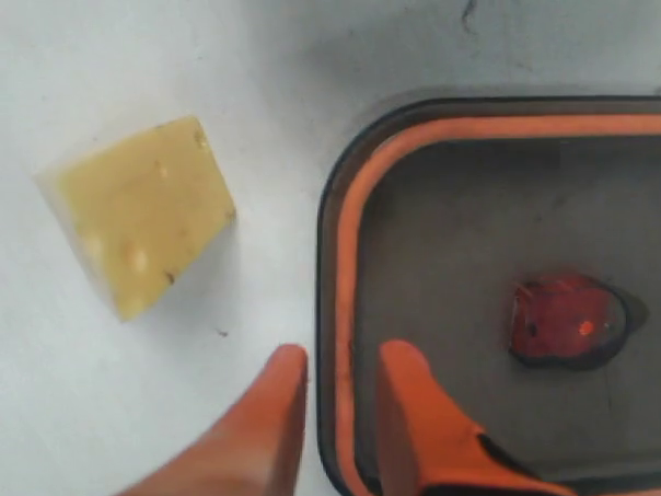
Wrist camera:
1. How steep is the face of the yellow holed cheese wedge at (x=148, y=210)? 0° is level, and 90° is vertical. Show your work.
Normal (right, down, forward): (0.93, -0.24, -0.28)
Up: (0.12, 0.23, -0.97)
Result: 71°
